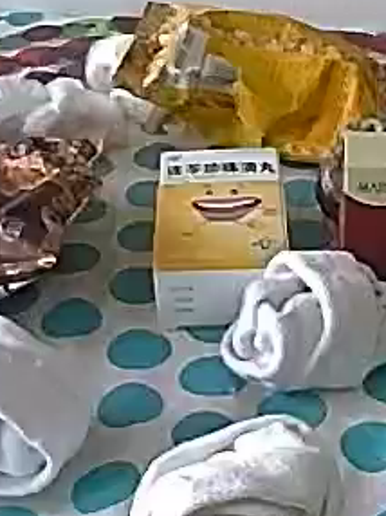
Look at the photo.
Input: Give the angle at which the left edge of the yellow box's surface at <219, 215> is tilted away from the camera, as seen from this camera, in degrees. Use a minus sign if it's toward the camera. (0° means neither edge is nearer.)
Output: 4
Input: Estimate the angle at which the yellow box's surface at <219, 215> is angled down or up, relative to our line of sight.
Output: 57 degrees up.
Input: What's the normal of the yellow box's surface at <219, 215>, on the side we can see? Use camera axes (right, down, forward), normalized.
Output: (-0.06, -0.81, -0.58)
